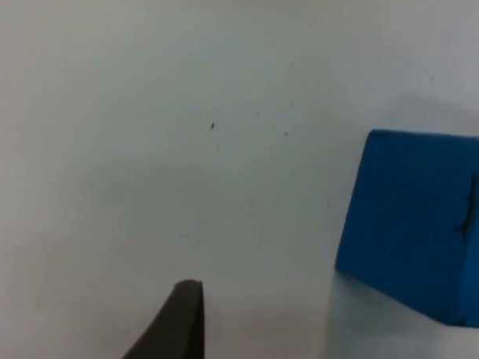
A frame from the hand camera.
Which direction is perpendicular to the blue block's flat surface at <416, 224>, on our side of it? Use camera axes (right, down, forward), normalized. x=-0.91, y=-0.20, z=-0.36
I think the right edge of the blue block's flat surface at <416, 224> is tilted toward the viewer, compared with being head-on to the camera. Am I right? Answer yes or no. Yes
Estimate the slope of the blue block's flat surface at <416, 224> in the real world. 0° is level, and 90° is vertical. 84°
